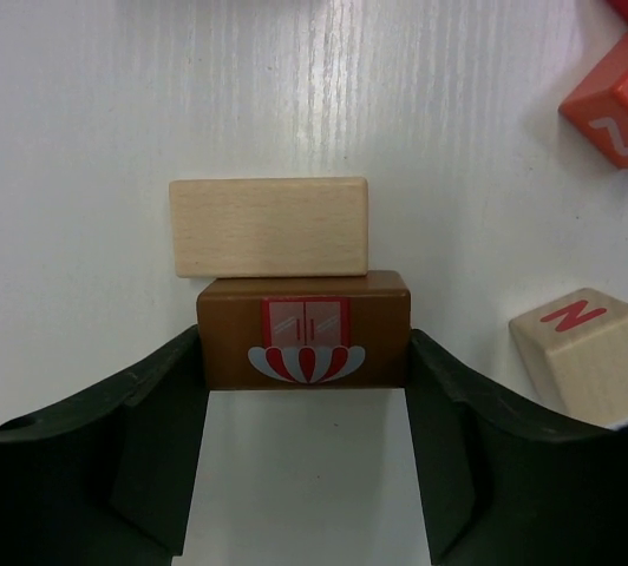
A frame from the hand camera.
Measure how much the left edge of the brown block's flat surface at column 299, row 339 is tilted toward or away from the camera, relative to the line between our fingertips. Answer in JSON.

{"direction": "away", "degrees": 1}

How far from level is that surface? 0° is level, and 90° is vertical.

2 degrees.

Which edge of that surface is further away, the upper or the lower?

Lower.

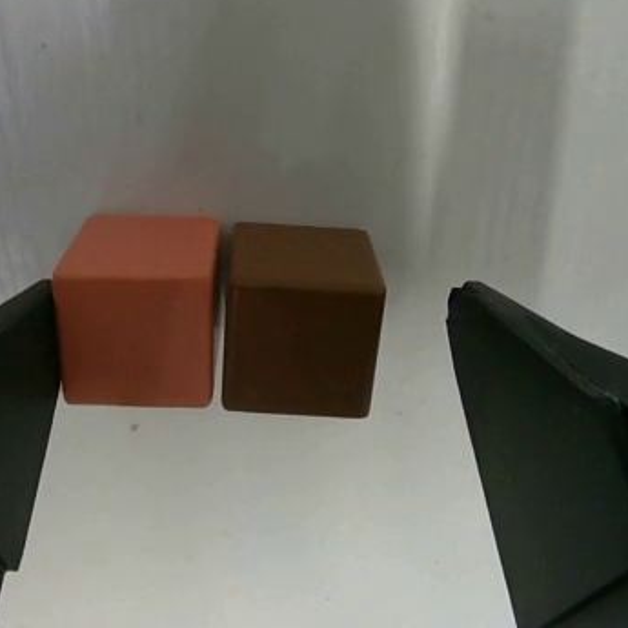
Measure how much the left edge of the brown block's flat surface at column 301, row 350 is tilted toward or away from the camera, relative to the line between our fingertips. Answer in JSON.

{"direction": "away", "degrees": 1}

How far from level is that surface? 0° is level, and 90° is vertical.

2 degrees.

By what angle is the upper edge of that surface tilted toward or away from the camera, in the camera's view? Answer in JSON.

{"direction": "toward", "degrees": 34}

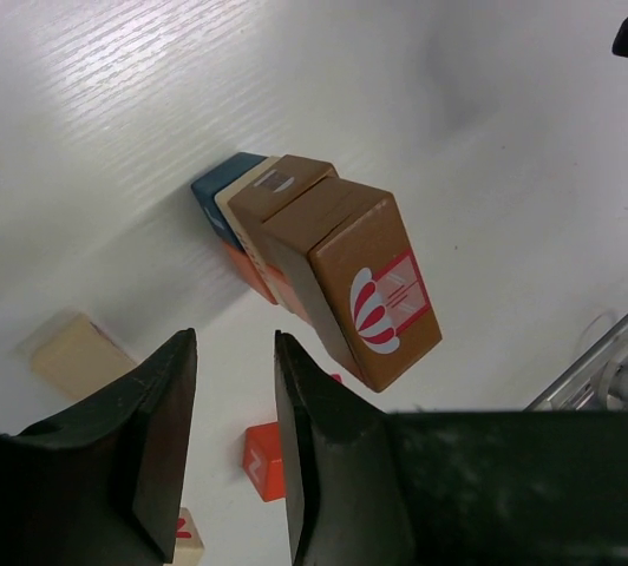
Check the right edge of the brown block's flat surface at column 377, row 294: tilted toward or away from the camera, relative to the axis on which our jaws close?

Away.

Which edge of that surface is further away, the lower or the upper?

Lower.

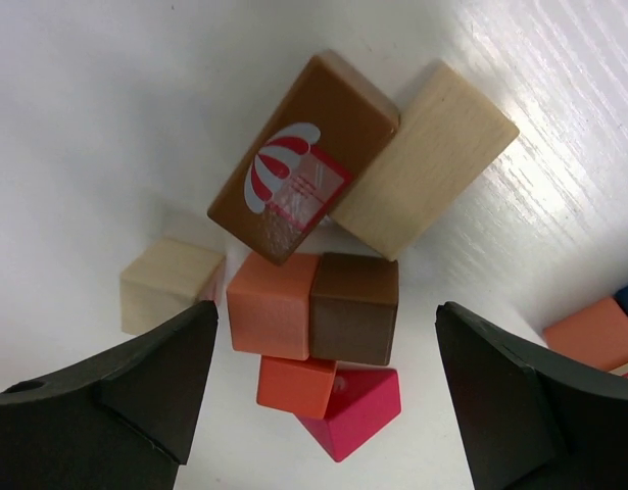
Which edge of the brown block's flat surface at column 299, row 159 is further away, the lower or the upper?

Lower.

